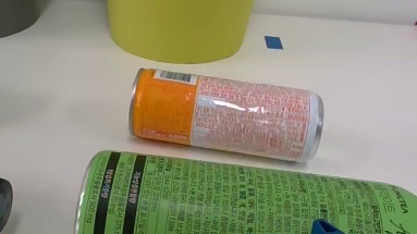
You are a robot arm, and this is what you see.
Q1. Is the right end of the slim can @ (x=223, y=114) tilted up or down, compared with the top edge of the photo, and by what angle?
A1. Down by 9 degrees.

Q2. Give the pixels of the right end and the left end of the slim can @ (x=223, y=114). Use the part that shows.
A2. (x=321, y=131) and (x=130, y=99)

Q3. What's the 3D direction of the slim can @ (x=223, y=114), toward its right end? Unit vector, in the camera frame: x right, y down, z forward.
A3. [0.99, 0.17, -0.02]

